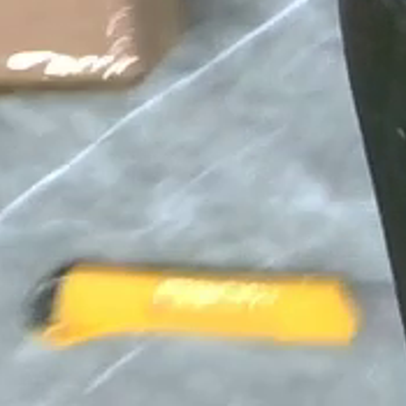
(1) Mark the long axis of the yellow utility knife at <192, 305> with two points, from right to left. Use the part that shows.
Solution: <358, 312> and <30, 297>
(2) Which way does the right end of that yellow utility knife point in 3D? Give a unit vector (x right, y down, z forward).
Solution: x=0.98, y=0.01, z=-0.21
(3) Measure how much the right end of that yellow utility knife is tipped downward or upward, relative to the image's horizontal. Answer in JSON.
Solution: {"direction": "down", "degrees": 3}
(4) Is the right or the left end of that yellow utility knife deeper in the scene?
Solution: left
